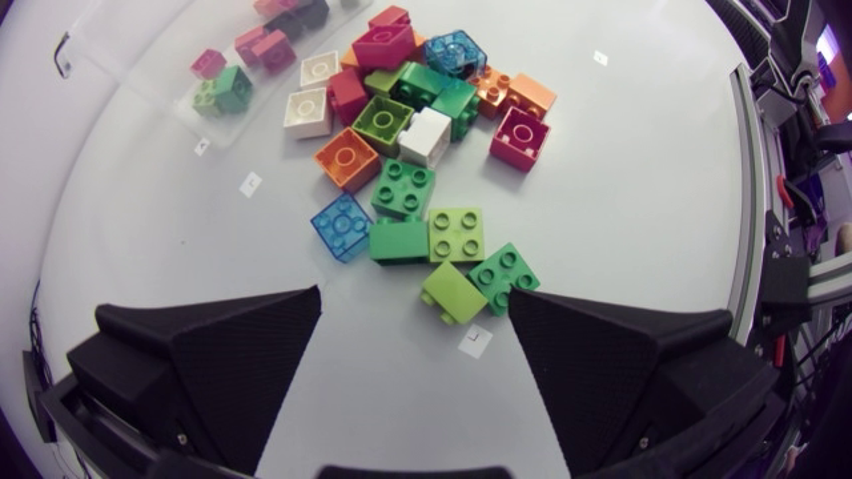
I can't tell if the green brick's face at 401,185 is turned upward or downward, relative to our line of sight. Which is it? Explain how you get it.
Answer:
Normal (right, down, forward): [0.00, -0.19, -0.98]
Result: Upward.
